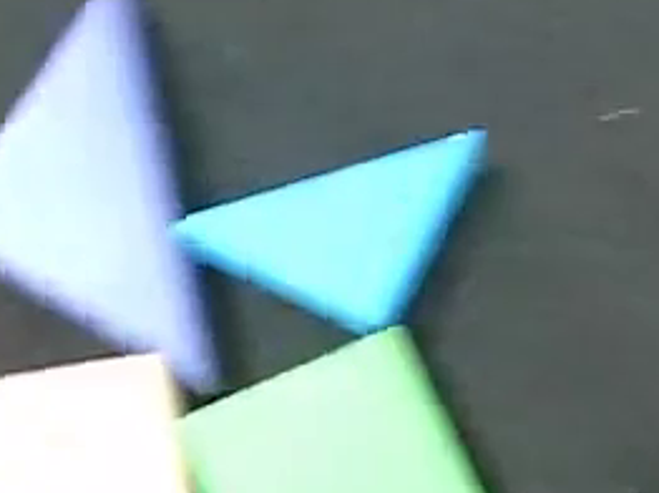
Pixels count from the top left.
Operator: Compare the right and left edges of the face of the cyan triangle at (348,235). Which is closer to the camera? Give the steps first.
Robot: Normal (right, down, forward): (-0.15, -0.31, -0.94)
Result: right
